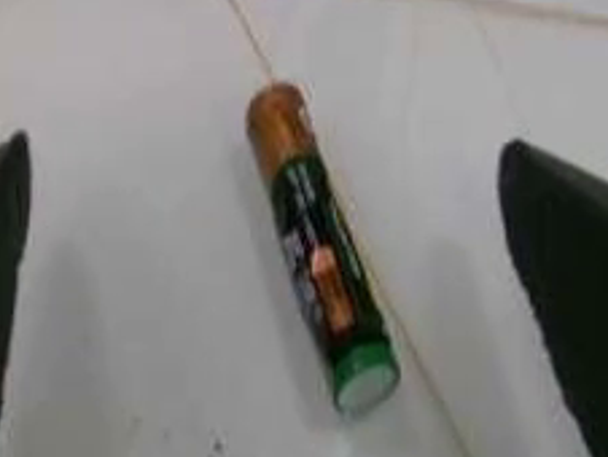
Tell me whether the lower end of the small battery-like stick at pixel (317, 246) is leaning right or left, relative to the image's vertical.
Right.

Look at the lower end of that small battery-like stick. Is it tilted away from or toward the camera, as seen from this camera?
Toward.

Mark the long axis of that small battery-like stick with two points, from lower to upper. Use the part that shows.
(371, 408) and (264, 88)

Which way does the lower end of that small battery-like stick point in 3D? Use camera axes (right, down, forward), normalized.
x=0.34, y=0.78, z=-0.52

